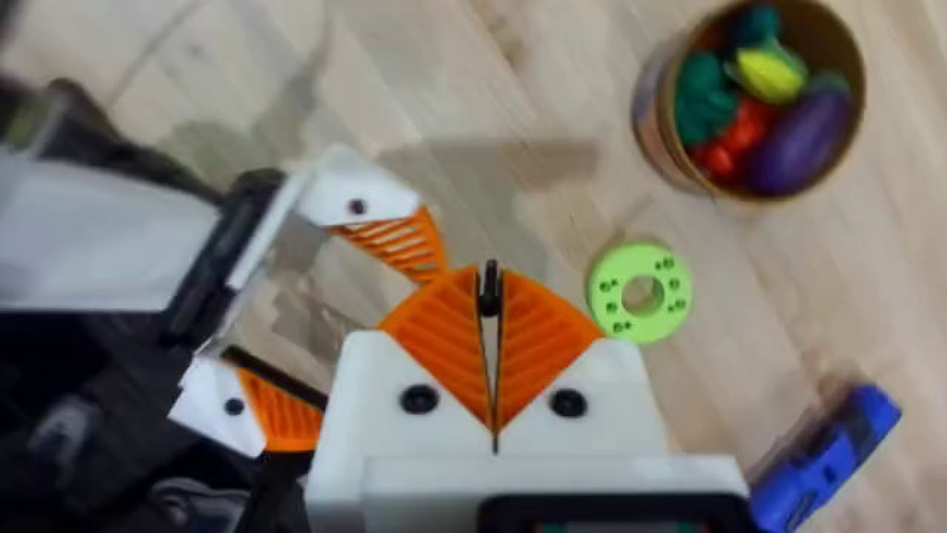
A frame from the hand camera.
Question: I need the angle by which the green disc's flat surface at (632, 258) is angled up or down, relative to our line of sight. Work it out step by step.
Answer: Normal (right, down, forward): [0.05, 0.20, -0.98]
Result: Down by 11°

